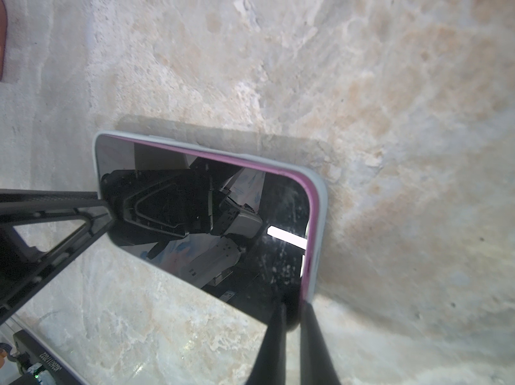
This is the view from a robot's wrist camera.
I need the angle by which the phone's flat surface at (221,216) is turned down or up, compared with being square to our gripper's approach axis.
15 degrees up.

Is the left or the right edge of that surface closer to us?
Right.

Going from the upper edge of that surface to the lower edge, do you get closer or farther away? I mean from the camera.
Farther away.

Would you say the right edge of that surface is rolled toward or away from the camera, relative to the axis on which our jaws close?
Toward.

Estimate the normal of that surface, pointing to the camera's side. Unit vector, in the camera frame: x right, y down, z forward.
(-0.51, 0.19, -0.84)

